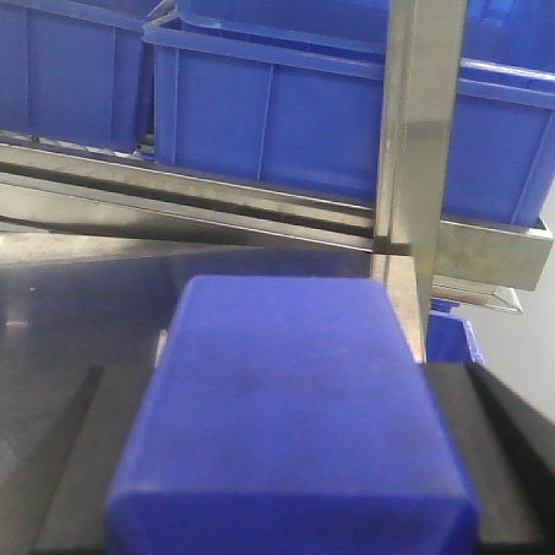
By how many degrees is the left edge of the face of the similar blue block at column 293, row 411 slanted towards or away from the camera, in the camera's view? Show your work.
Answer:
Normal (right, down, forward): [-0.03, -0.88, -0.47]
Result: 1 degree away
